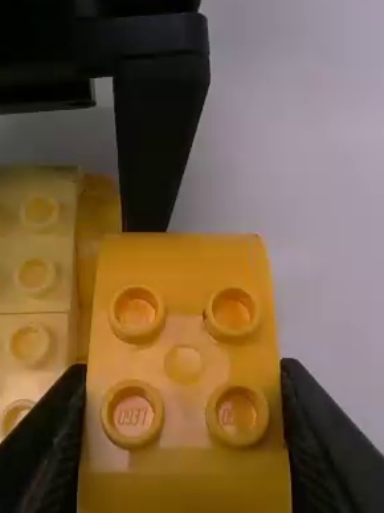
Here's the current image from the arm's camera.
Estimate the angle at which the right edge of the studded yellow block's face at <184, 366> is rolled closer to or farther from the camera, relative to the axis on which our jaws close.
2° farther
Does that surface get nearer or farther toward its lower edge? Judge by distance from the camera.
nearer
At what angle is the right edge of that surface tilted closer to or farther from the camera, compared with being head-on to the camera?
2° farther
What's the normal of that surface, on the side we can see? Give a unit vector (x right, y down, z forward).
x=0.04, y=-0.46, z=-0.89
